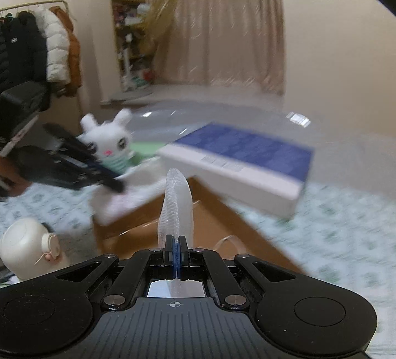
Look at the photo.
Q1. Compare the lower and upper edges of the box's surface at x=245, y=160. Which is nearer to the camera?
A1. Lower

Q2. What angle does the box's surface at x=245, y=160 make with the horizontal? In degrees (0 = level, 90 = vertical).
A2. 0 degrees

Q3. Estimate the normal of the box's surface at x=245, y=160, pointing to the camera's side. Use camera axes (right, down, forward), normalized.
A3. (-0.03, -0.83, -0.55)

